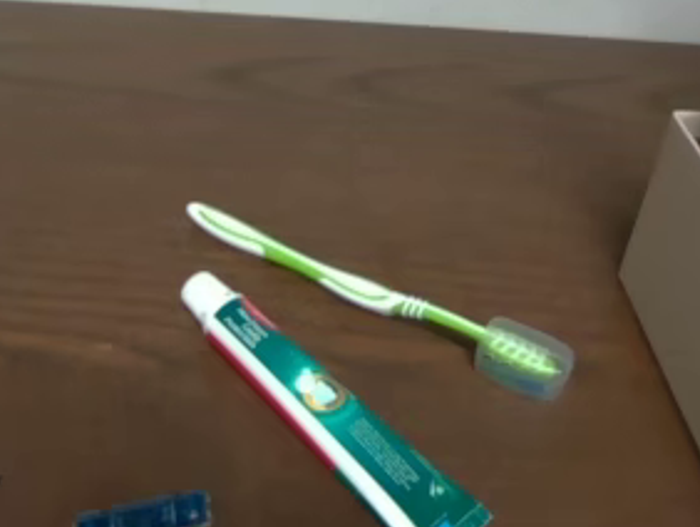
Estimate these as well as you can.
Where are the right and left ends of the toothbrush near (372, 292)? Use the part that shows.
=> (569, 374) and (184, 213)
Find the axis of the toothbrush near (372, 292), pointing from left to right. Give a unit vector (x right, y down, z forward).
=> [0.86, 0.35, -0.37]
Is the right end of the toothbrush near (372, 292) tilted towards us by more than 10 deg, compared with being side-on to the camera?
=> Yes
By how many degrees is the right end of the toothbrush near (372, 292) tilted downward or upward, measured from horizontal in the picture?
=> Down by 23 deg
